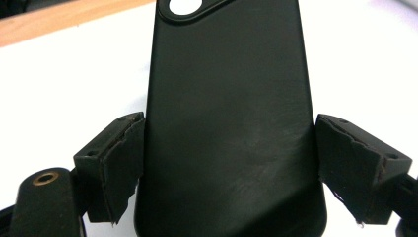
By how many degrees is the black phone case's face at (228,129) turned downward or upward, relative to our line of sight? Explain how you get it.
Normal (right, down, forward): [-0.02, -0.23, -0.97]
Result: Upward by 10 degrees
